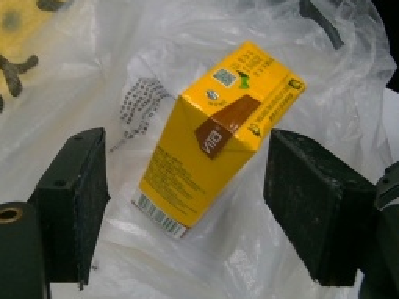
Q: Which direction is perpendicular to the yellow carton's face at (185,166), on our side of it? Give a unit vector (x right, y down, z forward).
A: [-0.49, 0.56, -0.66]
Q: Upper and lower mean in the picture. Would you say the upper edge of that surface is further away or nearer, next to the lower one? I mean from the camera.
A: nearer
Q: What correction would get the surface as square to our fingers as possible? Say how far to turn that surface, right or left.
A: turn it right by 38 deg
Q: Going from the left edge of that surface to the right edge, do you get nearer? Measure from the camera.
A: yes
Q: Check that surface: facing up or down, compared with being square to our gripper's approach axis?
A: down
